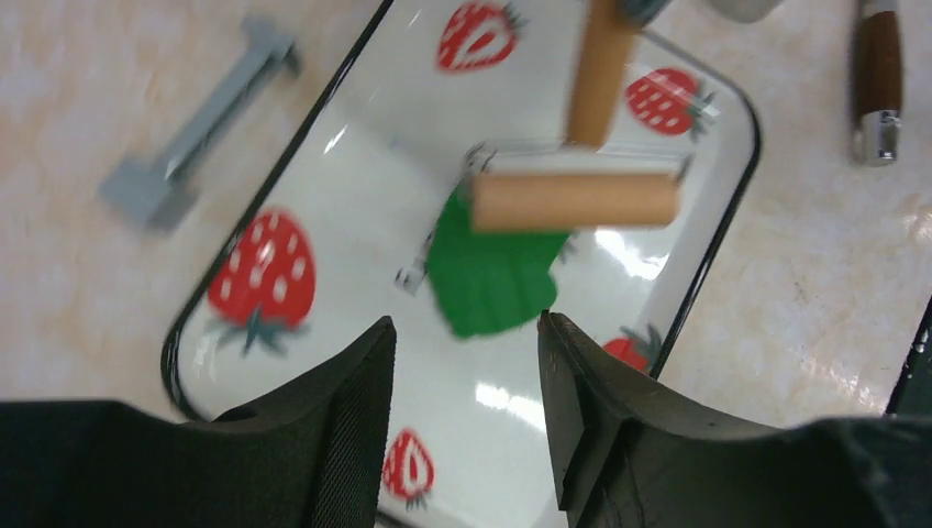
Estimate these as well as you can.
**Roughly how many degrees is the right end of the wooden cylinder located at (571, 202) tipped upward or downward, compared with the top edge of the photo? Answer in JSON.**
{"direction": "up", "degrees": 2}

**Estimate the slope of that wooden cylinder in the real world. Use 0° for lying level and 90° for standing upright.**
3°

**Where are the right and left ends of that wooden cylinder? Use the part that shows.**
(679, 198) and (471, 205)

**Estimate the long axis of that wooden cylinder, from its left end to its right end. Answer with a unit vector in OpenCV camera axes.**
[1.00, -0.04, 0.05]

